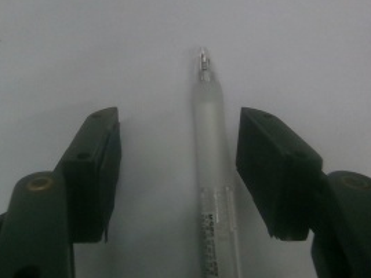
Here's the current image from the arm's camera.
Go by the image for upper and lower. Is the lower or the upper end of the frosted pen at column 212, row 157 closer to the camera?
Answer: lower
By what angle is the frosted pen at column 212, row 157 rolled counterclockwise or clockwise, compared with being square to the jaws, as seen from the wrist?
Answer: counterclockwise by 2 deg
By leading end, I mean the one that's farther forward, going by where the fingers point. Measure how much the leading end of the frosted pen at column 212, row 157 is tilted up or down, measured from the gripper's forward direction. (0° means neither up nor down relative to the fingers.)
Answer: up by 53 deg
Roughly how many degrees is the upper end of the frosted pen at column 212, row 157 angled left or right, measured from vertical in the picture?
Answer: left by 5 deg
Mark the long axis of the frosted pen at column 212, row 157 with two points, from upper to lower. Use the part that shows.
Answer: column 202, row 50 and column 224, row 277
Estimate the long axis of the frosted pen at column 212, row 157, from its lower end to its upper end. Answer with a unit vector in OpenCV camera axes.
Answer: [-0.06, -0.97, 0.25]
